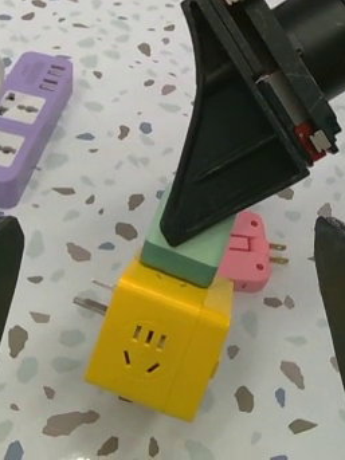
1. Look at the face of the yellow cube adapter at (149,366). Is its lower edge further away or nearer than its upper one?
Further away.
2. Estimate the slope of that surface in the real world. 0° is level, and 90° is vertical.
53 degrees.
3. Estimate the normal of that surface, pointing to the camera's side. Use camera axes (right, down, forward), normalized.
[-0.14, 0.23, -0.96]
